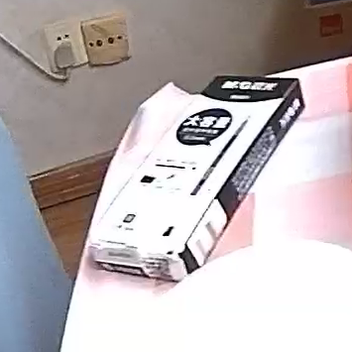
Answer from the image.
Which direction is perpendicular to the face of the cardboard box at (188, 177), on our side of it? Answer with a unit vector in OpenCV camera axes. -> [-0.31, -0.79, -0.54]
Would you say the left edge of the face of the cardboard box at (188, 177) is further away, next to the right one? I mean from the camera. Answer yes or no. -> Yes
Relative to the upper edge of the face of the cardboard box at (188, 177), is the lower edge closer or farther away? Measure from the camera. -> Closer
